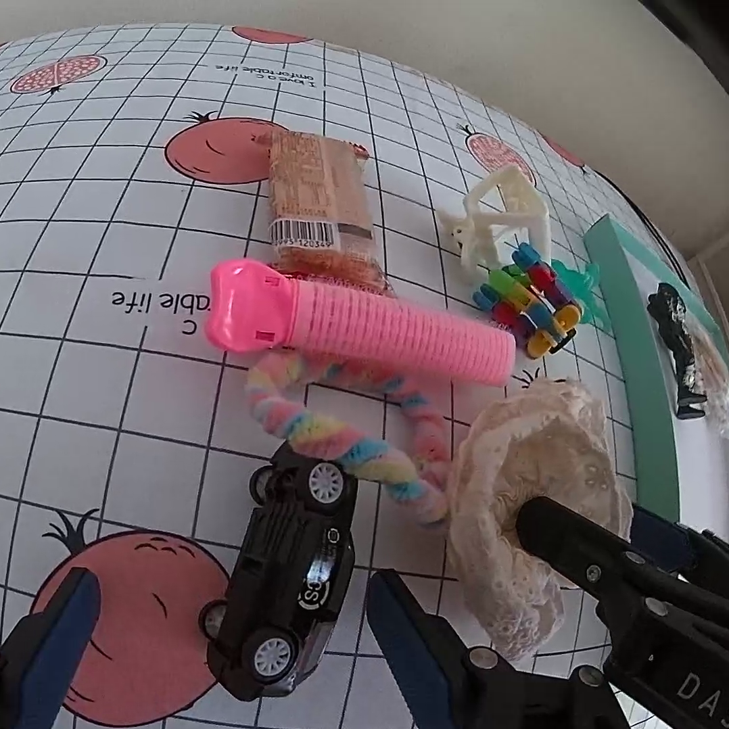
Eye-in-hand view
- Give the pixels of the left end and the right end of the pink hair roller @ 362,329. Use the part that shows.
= 206,306 and 513,368
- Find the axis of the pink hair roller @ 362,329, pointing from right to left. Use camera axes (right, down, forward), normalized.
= x=-0.91, y=-0.15, z=-0.39
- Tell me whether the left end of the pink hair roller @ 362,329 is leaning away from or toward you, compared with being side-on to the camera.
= Toward
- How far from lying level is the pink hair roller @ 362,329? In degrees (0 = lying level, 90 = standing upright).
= 3 degrees
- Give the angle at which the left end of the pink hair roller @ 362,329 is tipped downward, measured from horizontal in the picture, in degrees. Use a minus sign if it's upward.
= -11
